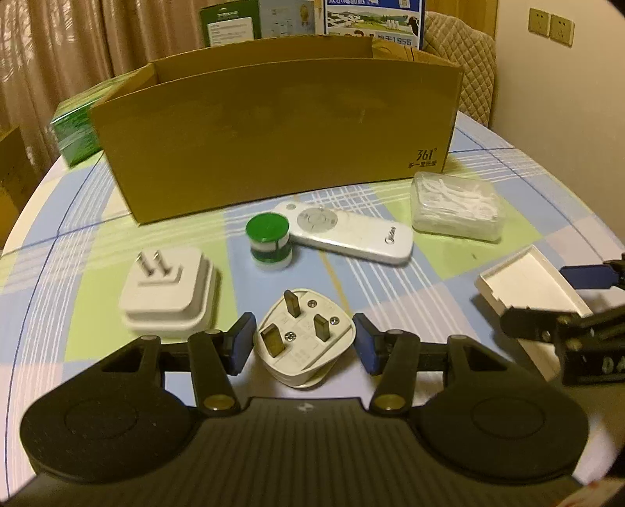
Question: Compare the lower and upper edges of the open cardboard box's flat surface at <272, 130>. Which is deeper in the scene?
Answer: the lower edge

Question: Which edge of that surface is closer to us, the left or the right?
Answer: the left edge

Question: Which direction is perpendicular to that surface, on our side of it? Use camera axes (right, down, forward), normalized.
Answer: [0.24, 0.74, -0.63]

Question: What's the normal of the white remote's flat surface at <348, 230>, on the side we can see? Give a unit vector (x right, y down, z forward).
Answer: [-0.04, -0.65, -0.76]

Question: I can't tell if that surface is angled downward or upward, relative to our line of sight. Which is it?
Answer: upward

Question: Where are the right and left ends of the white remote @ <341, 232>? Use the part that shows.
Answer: <411, 252> and <271, 213>

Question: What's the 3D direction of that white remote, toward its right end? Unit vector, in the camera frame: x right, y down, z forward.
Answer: [0.92, 0.28, -0.28]

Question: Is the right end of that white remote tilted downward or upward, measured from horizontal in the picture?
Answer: downward

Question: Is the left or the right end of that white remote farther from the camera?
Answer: the left end

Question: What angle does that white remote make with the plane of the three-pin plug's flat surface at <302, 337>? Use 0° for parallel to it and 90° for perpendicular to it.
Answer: 0°

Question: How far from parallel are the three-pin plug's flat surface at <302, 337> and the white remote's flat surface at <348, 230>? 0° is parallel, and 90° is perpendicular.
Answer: 0°

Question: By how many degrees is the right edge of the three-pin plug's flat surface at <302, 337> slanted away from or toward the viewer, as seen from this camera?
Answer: 4° toward the viewer

